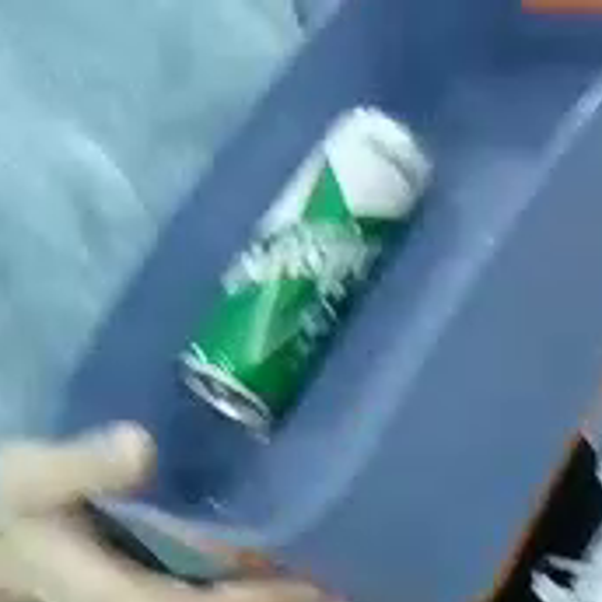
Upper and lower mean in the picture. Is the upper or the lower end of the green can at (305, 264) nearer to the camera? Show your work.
Ends: lower (219, 410); upper (400, 123)
Axis, upper to lower (right, down, forward): x=-0.49, y=0.83, z=-0.26
Result: lower

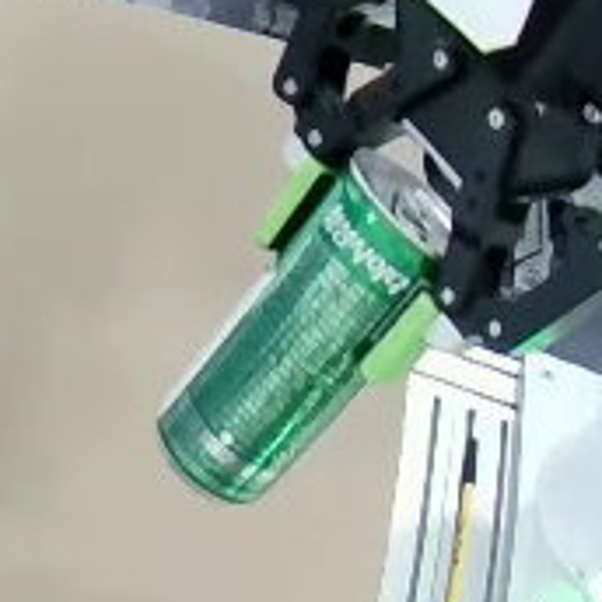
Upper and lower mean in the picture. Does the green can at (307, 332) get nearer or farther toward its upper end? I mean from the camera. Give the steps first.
Ends: upper (417, 180); lower (192, 481)
Axis, lower to upper (right, down, forward): x=0.54, y=-0.70, z=-0.48
Result: nearer

